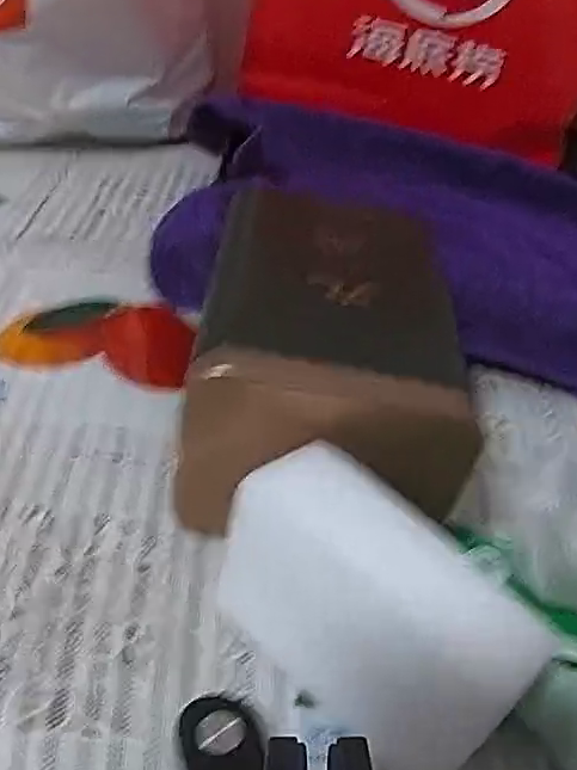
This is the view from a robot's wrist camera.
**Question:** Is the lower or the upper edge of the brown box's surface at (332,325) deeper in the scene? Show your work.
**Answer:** Normal (right, down, forward): (0.17, -0.76, -0.62)
Result: upper

